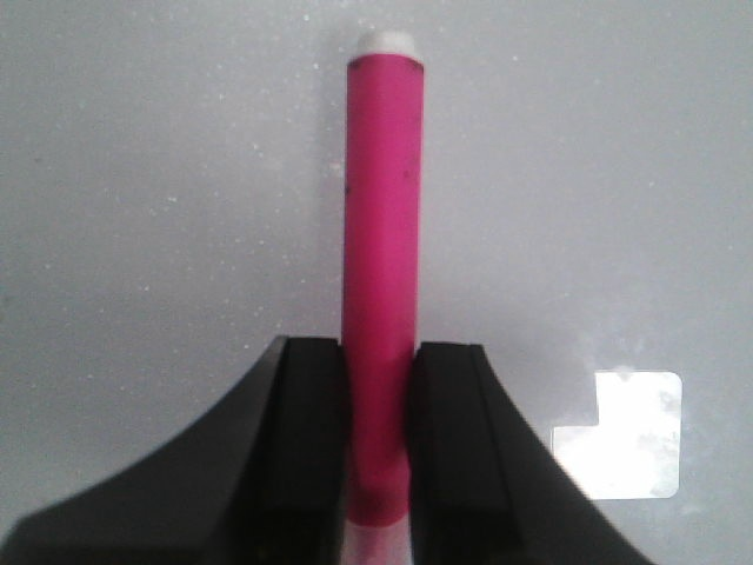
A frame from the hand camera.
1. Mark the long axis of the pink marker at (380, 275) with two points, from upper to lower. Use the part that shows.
(385, 32) and (375, 525)
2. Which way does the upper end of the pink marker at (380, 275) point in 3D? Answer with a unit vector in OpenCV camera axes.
x=0.02, y=-0.99, z=-0.13
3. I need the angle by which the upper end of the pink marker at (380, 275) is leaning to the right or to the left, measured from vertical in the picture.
to the right by 1 degree
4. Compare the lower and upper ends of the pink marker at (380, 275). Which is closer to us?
the upper end
